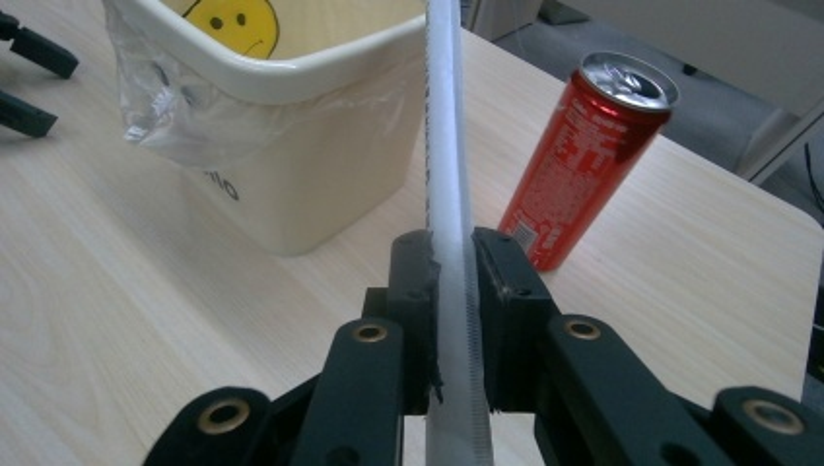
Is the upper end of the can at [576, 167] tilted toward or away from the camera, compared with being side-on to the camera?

Toward

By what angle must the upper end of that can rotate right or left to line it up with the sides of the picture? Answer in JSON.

{"turn": "left", "degrees": 34}

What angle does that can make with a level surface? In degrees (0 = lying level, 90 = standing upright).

86°

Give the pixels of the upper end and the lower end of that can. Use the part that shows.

[645, 63] and [516, 256]

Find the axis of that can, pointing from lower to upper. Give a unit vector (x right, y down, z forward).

(0.22, -0.64, -0.74)

